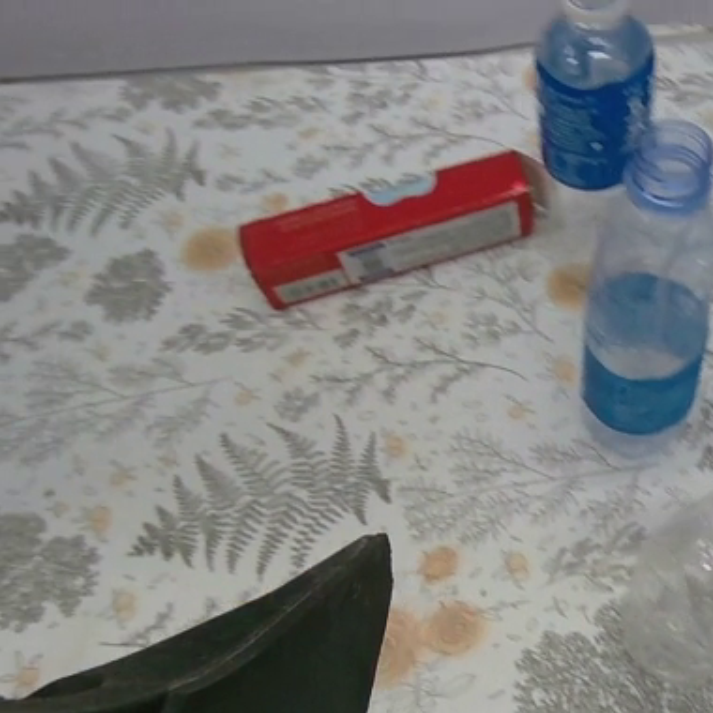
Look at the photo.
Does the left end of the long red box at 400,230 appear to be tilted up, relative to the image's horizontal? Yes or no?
No

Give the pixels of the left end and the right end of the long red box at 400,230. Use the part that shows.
250,272 and 545,190

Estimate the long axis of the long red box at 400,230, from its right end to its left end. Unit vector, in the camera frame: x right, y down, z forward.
x=-0.95, y=0.30, z=0.11

